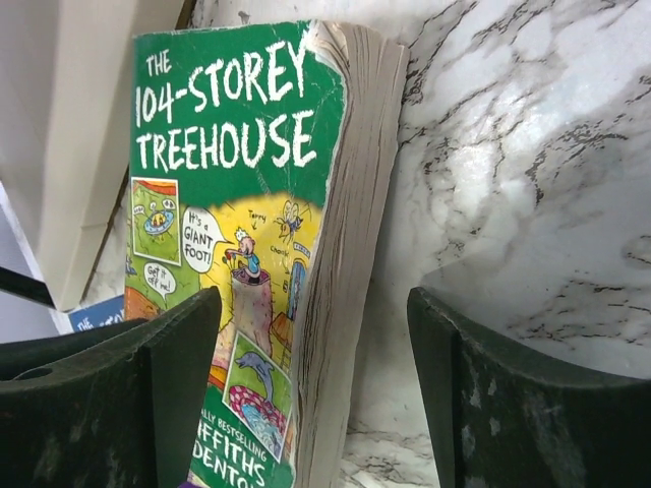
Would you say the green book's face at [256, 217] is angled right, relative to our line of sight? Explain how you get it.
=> Normal (right, down, forward): x=-0.65, y=0.14, z=-0.75
Result: No
